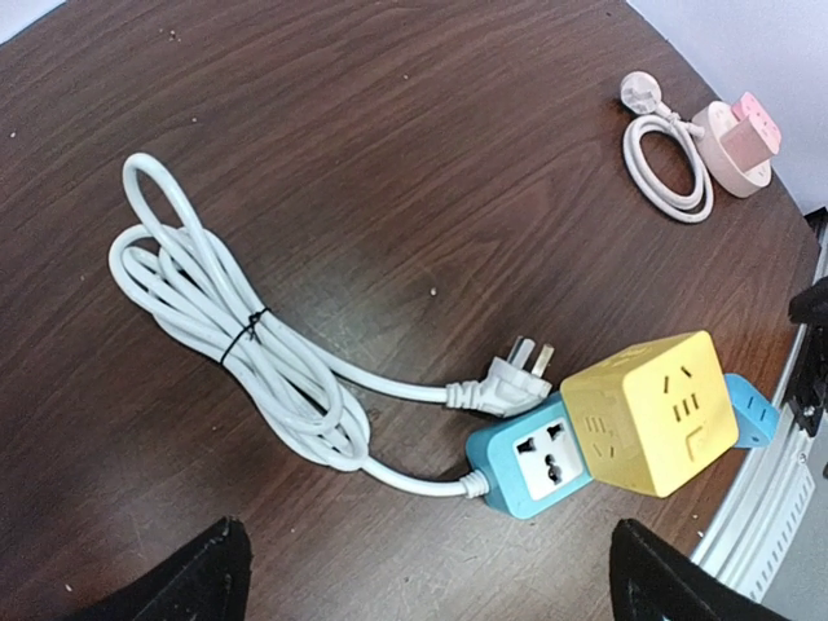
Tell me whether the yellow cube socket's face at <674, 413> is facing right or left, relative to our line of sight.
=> right
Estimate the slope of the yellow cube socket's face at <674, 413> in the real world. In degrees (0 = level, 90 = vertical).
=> 5°
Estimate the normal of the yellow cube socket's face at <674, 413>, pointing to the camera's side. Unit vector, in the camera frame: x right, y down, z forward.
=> x=0.13, y=-0.20, z=-0.97
